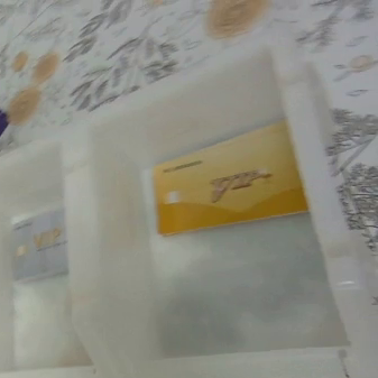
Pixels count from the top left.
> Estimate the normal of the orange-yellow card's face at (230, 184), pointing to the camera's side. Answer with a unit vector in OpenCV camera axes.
(-0.30, -0.29, -0.91)
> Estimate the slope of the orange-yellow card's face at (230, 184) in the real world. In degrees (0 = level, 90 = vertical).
5°
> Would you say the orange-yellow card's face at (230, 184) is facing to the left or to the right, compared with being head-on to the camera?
left
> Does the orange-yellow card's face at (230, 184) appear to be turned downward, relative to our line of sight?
no
